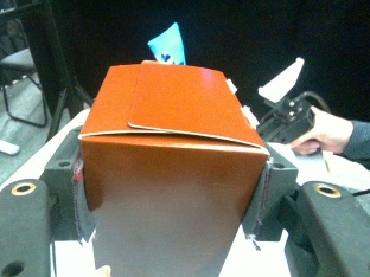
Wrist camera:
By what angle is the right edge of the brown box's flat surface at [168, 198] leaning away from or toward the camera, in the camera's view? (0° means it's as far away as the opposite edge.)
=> 5 degrees away from the camera.
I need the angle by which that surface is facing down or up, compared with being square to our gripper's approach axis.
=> 13 degrees down.
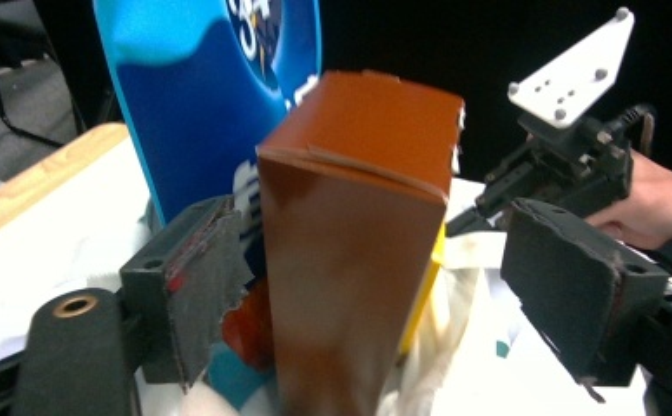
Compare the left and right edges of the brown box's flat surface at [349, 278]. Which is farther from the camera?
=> The left edge.
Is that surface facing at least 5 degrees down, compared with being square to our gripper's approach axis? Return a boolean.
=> True
